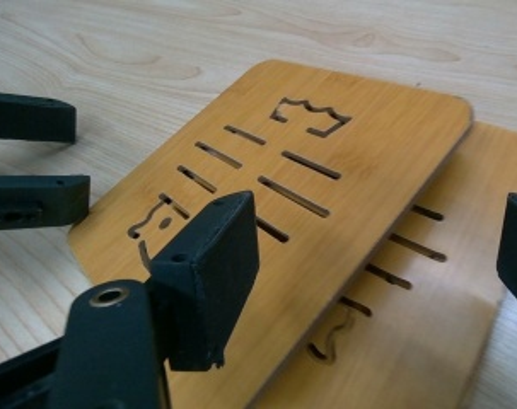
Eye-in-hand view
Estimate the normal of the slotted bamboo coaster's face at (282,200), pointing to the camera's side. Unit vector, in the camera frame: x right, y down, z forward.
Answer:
(-0.44, -0.54, -0.72)
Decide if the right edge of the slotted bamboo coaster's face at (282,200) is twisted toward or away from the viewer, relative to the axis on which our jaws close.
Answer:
toward
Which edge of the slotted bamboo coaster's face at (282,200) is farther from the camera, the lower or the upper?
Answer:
upper
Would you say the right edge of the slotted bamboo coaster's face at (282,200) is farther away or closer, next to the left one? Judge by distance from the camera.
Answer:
closer
